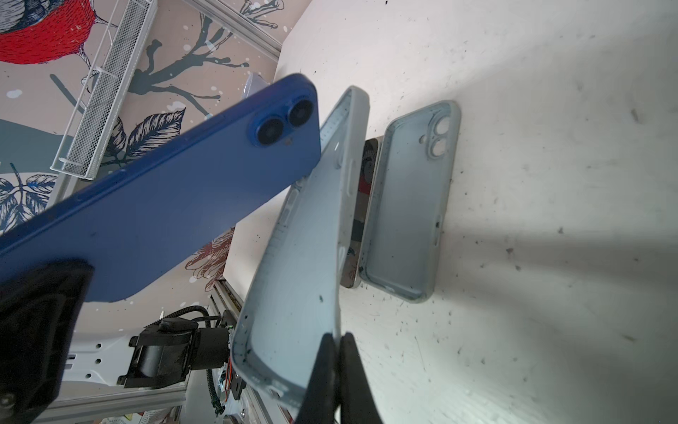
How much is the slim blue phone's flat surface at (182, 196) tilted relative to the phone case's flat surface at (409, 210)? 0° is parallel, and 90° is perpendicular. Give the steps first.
Normal (right, down, forward): x=0.60, y=0.71, z=-0.37
Other normal: x=-0.79, y=-0.24, z=-0.56
Result: 64°
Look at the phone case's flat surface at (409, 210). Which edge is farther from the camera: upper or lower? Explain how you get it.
Normal (right, down, forward): x=-0.79, y=-0.24, z=-0.56
Result: Upper
